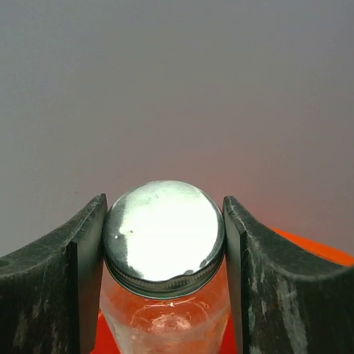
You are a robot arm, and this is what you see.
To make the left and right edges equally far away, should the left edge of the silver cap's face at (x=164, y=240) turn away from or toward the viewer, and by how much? turn it toward the viewer by 3°
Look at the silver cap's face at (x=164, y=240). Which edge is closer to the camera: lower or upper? lower
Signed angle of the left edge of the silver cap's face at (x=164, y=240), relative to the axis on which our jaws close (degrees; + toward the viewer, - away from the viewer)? 1
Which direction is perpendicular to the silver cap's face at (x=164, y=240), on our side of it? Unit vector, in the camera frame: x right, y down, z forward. [-0.01, -0.64, -0.77]
